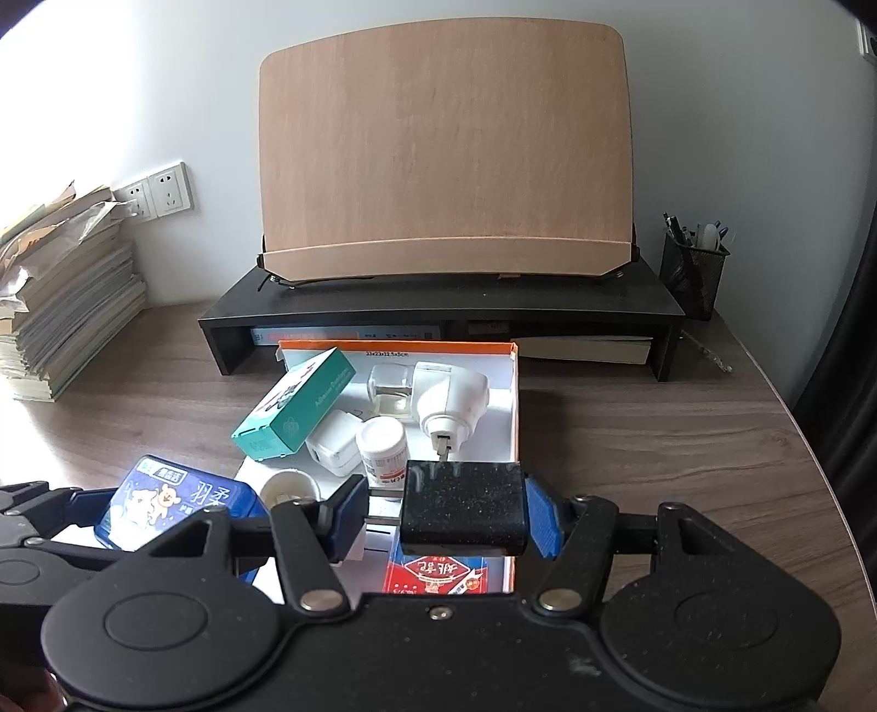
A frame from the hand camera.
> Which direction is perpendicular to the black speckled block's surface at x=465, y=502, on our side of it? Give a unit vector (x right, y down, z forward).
x=-0.04, y=-0.78, z=-0.63
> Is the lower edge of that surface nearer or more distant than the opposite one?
nearer
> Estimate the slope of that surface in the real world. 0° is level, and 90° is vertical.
4 deg
